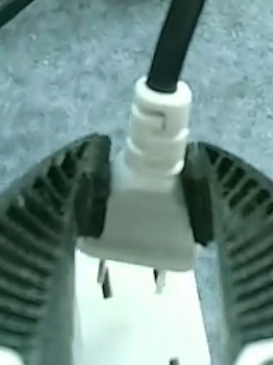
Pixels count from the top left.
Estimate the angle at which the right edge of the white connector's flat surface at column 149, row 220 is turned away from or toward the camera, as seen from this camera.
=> 6° toward the camera
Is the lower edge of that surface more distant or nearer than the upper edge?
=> more distant
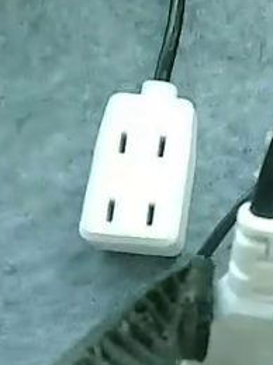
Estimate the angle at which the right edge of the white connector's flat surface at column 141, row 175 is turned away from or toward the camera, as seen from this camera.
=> 12° toward the camera
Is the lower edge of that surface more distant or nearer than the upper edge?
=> nearer
